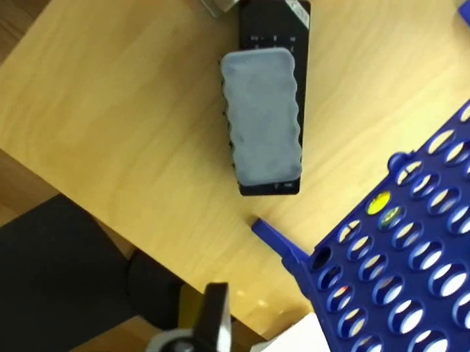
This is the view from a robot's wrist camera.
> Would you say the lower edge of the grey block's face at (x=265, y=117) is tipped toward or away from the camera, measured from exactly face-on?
Away from the camera.
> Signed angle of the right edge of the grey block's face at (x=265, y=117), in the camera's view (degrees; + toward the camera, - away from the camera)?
-8
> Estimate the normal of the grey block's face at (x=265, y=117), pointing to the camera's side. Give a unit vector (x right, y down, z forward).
[0.07, 0.33, -0.94]
